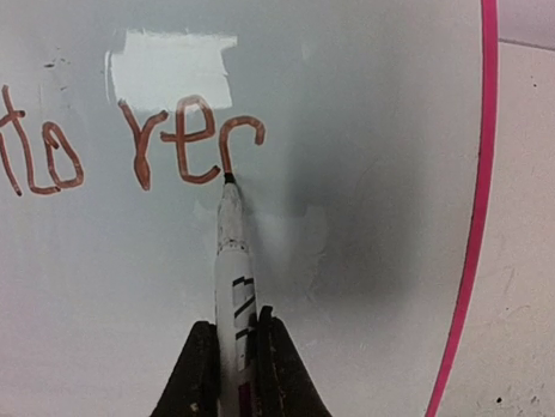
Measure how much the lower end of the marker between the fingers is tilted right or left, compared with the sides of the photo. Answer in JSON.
{"direction": "right", "degrees": 2}

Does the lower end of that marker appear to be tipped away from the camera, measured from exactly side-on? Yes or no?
No

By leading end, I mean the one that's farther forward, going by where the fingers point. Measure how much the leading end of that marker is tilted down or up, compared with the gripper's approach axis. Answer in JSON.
{"direction": "down", "degrees": 5}

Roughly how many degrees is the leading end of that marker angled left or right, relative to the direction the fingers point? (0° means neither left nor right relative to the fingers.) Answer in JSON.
{"direction": "left", "degrees": 1}

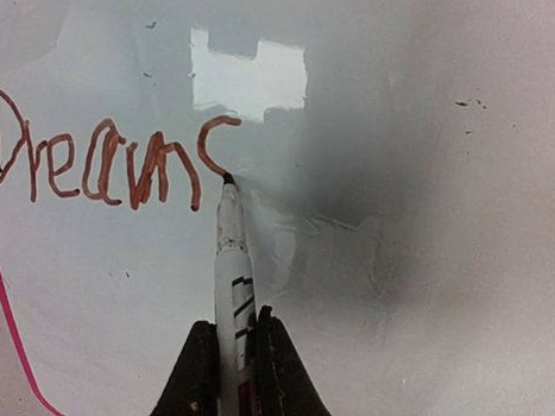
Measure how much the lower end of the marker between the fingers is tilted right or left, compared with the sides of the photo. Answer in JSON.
{"direction": "right", "degrees": 3}

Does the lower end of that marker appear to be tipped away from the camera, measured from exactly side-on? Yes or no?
No

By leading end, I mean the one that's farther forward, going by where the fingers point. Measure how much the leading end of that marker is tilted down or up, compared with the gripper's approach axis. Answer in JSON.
{"direction": "up", "degrees": 2}

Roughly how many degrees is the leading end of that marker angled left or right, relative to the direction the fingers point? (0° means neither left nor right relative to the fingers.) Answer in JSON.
{"direction": "left", "degrees": 2}

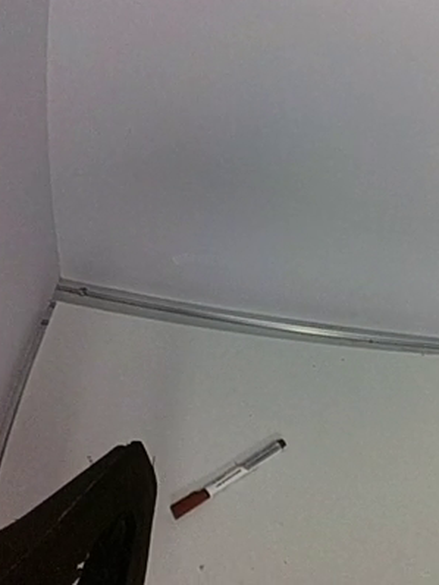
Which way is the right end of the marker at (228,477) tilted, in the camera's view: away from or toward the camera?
Away

